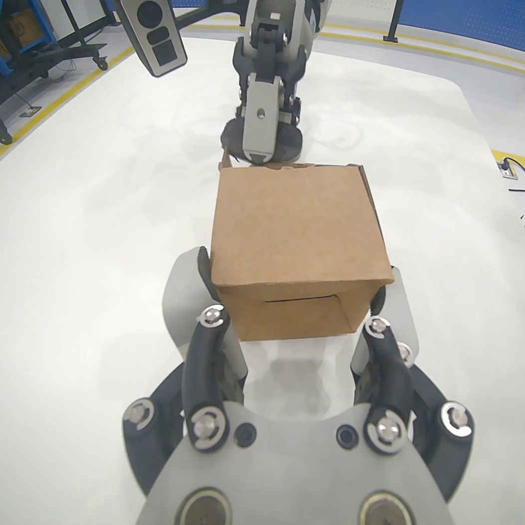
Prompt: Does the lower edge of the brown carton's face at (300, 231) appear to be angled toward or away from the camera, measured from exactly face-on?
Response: toward

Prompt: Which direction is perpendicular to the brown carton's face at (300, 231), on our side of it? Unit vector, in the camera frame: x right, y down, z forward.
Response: [-0.09, -0.53, -0.84]

